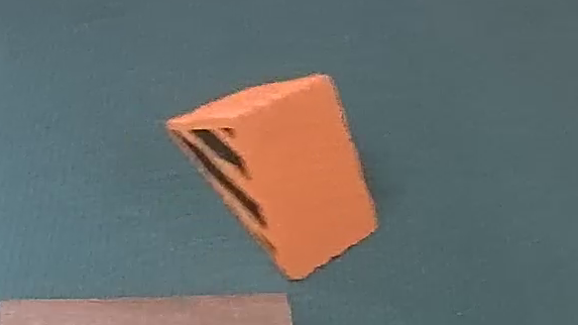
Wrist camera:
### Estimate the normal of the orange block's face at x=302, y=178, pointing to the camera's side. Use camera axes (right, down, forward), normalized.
x=0.50, y=0.04, z=-0.86

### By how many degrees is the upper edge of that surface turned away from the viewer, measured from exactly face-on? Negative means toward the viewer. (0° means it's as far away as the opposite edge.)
-4

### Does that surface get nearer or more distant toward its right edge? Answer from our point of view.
More distant.

